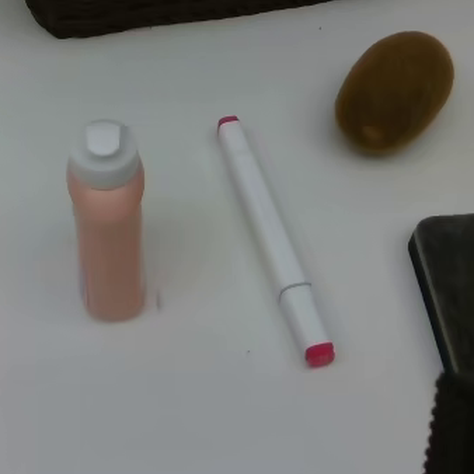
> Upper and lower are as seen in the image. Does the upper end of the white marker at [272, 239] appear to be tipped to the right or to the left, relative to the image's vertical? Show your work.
Ends: upper [223, 117]; lower [324, 365]
Result: left
